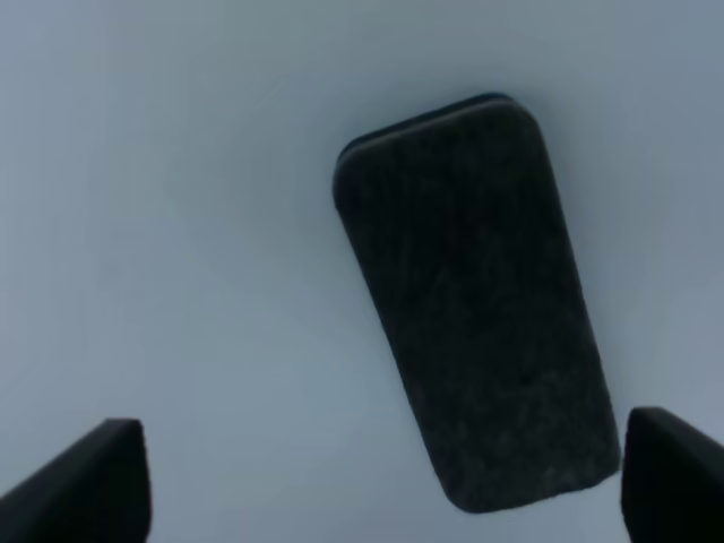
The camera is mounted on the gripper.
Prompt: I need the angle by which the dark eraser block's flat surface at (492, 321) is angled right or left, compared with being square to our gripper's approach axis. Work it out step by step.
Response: Normal (right, down, forward): x=-0.03, y=0.31, z=-0.95
Fingers: x=-0.01, y=-0.38, z=0.93
Result: 2° left.

